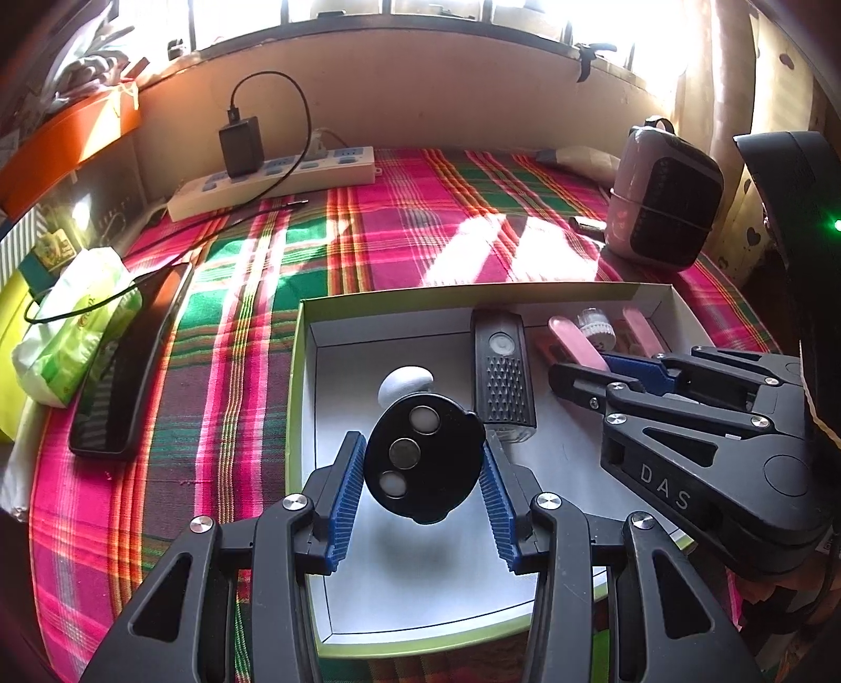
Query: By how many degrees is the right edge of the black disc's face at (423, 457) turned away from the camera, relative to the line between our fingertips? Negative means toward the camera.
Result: -5
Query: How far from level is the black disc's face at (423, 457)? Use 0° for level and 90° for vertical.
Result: 29°.
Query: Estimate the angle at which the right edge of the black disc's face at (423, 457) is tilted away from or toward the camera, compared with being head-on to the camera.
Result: 4° toward.
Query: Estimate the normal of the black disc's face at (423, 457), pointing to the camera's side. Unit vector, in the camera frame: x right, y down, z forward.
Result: (-0.07, -0.21, -0.97)
